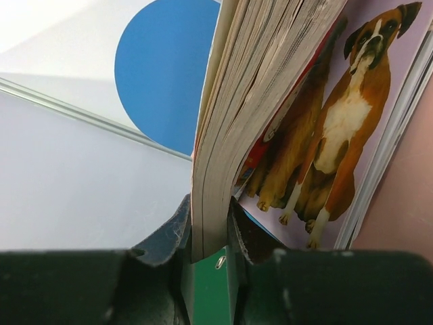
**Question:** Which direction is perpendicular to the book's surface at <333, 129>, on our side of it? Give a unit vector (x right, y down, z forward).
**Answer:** x=-0.90, y=-0.31, z=-0.30

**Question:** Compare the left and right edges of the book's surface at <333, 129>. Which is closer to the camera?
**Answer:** The right edge.

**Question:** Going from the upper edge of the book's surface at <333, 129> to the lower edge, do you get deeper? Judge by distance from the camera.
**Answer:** No.

